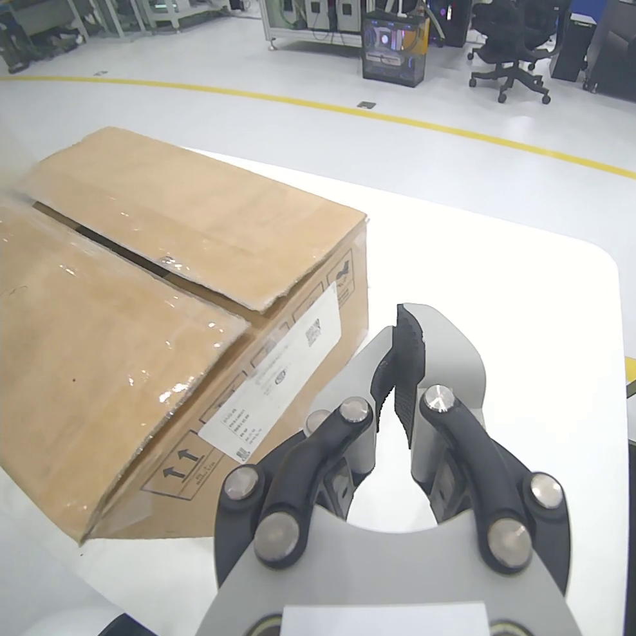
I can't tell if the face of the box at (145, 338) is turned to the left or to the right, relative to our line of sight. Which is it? Left.
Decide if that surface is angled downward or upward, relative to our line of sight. Up.
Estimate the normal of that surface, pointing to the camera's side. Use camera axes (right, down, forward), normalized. x=-0.20, y=-0.55, z=-0.81
